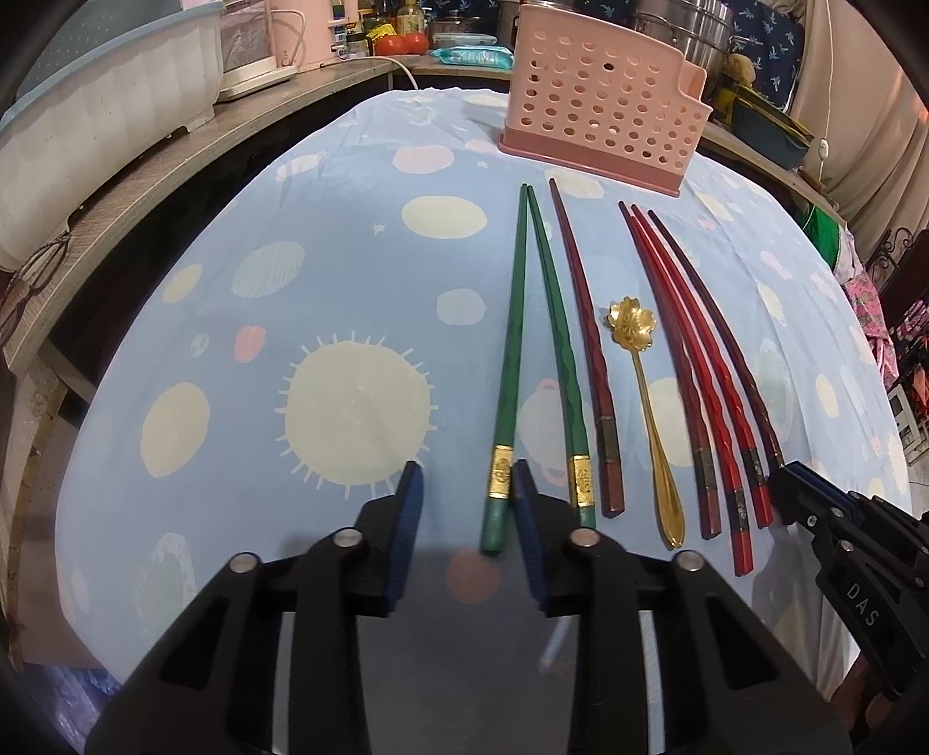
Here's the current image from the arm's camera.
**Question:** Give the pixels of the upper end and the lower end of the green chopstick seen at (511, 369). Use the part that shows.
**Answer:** (524, 184) and (490, 554)

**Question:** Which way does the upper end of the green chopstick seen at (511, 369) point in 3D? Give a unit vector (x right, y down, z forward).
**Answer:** [0.15, -0.84, 0.52]

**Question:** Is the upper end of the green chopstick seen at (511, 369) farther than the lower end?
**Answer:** yes

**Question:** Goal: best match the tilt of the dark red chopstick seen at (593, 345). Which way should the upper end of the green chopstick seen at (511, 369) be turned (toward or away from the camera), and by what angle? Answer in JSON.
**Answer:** {"turn": "toward", "degrees": 1}

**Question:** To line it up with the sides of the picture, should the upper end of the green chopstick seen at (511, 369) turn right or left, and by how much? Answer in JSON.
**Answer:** {"turn": "left", "degrees": 5}

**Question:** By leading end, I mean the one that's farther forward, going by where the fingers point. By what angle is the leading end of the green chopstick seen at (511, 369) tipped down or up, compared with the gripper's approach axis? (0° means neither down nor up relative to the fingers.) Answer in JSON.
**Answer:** {"direction": "up", "degrees": 43}

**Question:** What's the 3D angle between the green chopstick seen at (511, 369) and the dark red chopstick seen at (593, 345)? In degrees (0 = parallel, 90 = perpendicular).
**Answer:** 6 degrees

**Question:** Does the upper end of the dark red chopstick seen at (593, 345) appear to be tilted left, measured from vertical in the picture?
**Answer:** yes

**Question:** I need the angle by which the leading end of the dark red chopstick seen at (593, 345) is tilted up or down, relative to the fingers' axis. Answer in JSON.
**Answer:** {"direction": "up", "degrees": 43}

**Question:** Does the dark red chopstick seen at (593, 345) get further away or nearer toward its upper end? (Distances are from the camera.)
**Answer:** further away

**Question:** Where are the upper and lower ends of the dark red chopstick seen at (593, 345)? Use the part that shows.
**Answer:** (551, 178) and (614, 517)

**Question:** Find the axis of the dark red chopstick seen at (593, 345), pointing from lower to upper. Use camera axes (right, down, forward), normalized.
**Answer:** [0.05, -0.85, 0.52]

